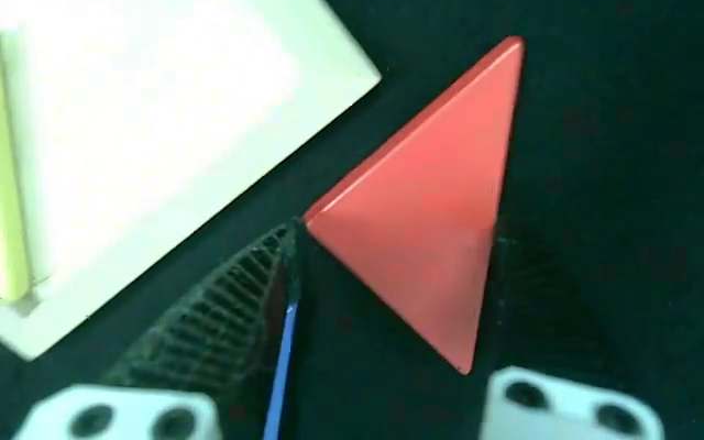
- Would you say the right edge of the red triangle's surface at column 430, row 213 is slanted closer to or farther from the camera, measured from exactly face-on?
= farther
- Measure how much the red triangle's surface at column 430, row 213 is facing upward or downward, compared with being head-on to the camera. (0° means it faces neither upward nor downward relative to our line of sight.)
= 24 degrees down
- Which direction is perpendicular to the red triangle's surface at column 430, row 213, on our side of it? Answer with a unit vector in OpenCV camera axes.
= x=0.10, y=0.40, z=-0.91
